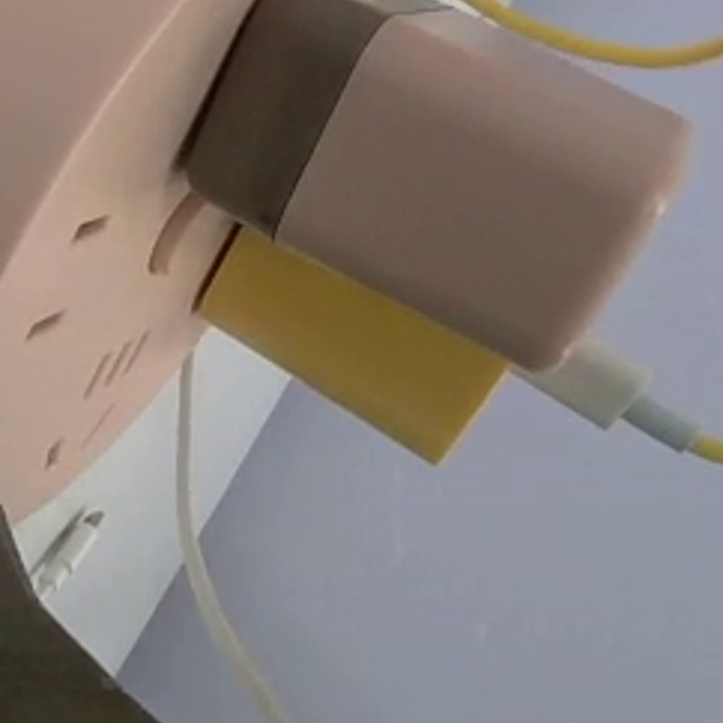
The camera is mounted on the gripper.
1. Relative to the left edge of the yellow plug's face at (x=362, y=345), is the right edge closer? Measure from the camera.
Yes
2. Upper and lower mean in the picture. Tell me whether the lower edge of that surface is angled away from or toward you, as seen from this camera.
Away from me
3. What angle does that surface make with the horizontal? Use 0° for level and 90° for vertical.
88 deg
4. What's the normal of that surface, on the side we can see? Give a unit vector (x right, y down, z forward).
(-0.32, 0.40, -0.86)
